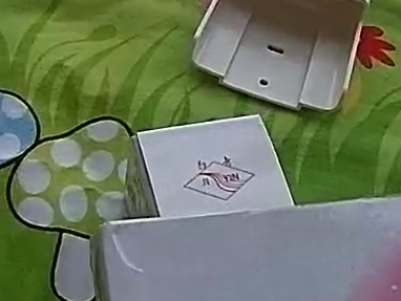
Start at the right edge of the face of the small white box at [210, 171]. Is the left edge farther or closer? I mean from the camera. Closer
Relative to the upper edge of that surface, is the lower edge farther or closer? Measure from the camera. Closer
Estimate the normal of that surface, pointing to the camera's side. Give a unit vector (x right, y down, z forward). (0.18, -0.51, -0.84)
